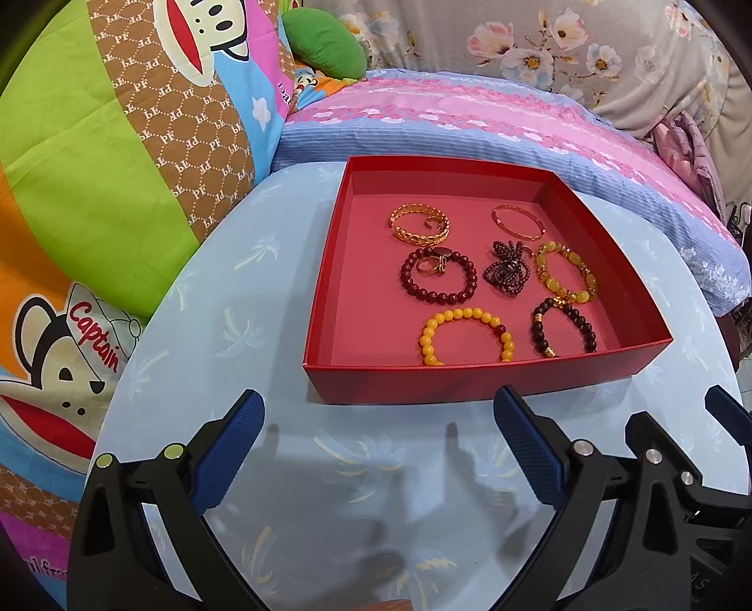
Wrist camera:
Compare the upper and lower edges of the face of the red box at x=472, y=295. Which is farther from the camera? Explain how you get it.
Normal (right, down, forward): [-0.04, -0.63, -0.78]
Result: Upper

